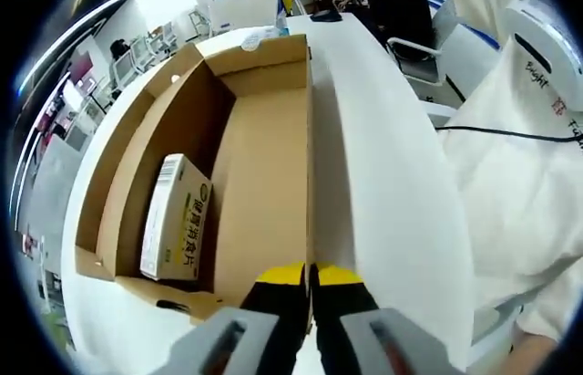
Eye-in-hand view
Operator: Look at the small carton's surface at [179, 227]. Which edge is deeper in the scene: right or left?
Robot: right
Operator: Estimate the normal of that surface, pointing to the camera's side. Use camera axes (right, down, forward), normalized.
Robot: x=0.98, y=-0.04, z=-0.18
